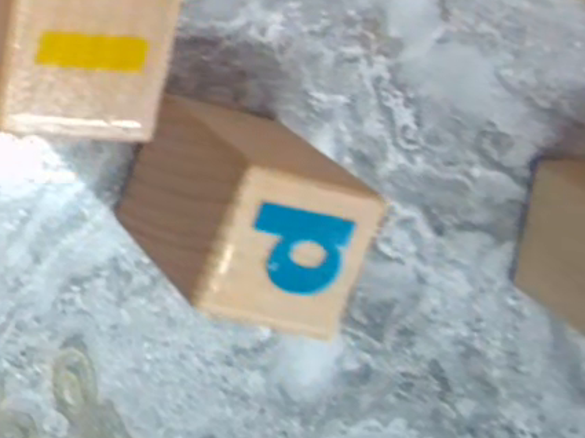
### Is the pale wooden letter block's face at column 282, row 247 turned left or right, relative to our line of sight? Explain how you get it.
Normal (right, down, forward): x=0.57, y=0.46, z=-0.68
Result: Right.

